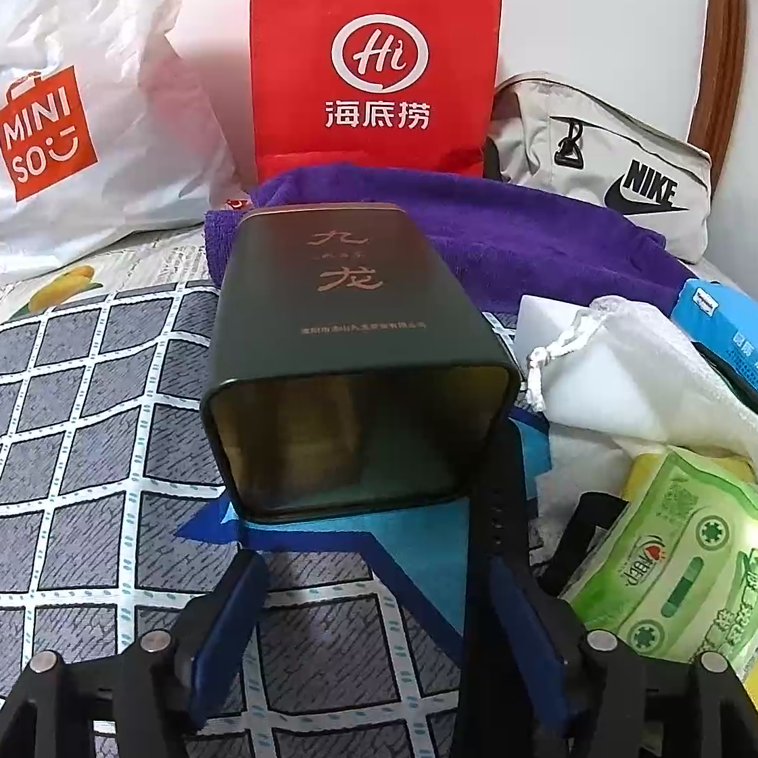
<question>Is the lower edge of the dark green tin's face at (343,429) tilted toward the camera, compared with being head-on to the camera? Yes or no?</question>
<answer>no</answer>
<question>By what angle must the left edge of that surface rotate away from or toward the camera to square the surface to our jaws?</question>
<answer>turn it away from the camera by 10 deg</answer>
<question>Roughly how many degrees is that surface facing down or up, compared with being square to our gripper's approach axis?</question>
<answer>down by 38 deg</answer>
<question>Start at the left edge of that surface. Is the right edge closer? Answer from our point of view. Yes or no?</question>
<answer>no</answer>
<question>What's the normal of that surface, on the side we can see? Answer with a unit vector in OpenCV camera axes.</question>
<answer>x=0.19, y=0.68, z=-0.71</answer>
